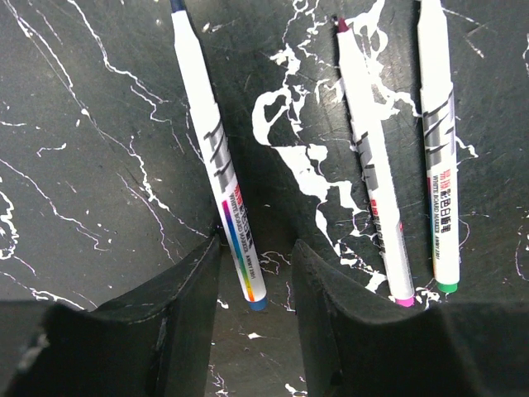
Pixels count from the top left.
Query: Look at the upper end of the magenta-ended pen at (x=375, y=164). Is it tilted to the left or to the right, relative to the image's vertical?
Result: to the left
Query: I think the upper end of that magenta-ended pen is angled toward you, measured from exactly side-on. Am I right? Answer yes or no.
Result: yes
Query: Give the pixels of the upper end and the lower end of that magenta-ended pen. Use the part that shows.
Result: (x=340, y=18) and (x=407, y=306)
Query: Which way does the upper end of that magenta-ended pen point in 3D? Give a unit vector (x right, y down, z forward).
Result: x=-0.35, y=-0.83, z=-0.44
